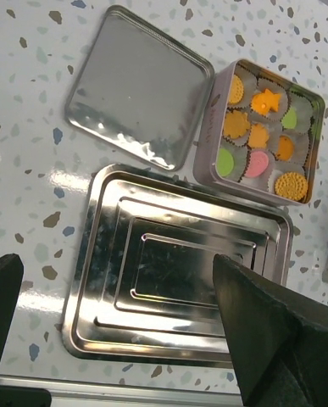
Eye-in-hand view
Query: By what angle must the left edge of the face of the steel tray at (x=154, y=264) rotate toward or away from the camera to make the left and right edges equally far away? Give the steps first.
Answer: Normal (right, down, forward): x=0.44, y=-0.04, z=-0.90
Result: Turn it 24° away from the camera.
